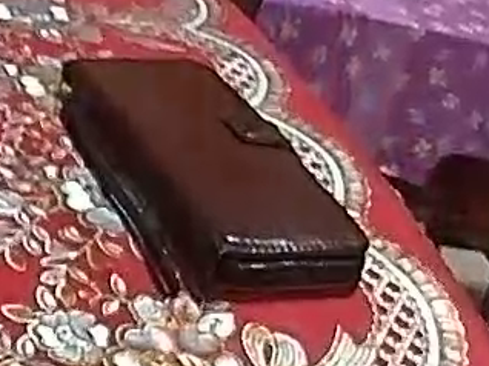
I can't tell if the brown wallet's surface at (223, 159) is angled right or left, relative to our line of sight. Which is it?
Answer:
Right
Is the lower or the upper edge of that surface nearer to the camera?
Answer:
Lower
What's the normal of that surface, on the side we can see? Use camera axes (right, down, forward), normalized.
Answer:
(0.24, -0.85, -0.46)
